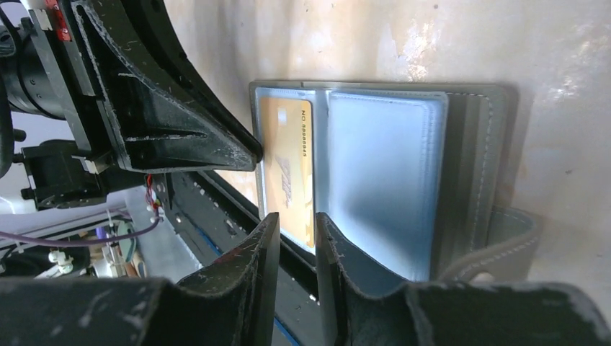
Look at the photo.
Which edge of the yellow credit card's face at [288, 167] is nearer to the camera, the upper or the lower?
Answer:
the upper edge
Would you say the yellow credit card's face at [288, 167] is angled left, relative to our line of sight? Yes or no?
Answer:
yes
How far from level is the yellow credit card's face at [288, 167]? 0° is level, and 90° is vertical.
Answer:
2 degrees
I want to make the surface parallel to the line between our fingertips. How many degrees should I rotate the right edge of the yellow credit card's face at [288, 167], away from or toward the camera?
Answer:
turn it away from the camera by 52 degrees
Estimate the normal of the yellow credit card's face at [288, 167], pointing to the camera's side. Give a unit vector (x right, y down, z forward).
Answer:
x=-0.78, y=0.22, z=-0.58
